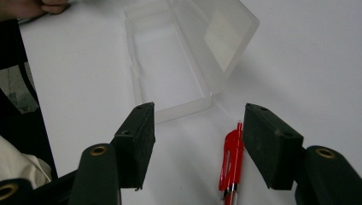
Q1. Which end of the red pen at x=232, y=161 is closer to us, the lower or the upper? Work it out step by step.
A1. Ends: lower x=226, y=204; upper x=237, y=122
Axis, upper to lower (right, down, forward): [-0.26, 0.82, -0.51]
Result: The lower end

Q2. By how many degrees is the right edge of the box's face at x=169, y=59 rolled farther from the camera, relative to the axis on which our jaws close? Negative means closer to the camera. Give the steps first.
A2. Normal (right, down, forward): [-0.14, -0.57, -0.81]
Line between the fingertips: [1.00, 0.01, 0.01]
Result: -9

